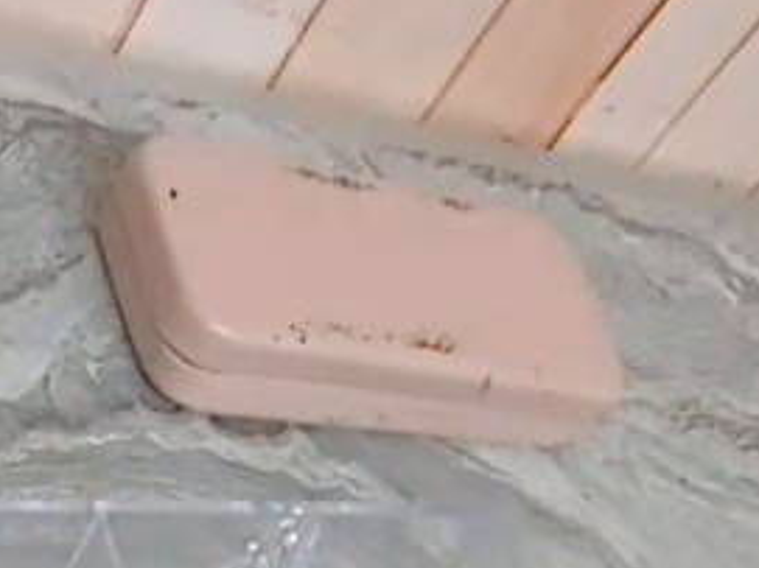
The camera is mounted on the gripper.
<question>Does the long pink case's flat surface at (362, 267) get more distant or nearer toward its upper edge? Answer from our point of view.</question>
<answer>More distant.</answer>
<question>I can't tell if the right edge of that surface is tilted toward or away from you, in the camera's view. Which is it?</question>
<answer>Away.</answer>
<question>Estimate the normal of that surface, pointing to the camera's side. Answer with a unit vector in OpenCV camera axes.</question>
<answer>x=0.57, y=-0.61, z=-0.56</answer>
